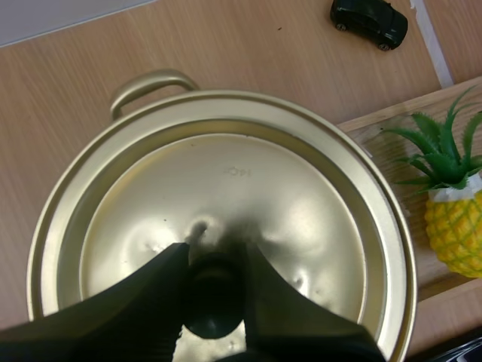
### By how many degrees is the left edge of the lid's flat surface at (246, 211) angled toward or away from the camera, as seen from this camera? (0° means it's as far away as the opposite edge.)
0°

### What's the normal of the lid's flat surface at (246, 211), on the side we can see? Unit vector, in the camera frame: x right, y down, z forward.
(-0.02, -0.02, -1.00)

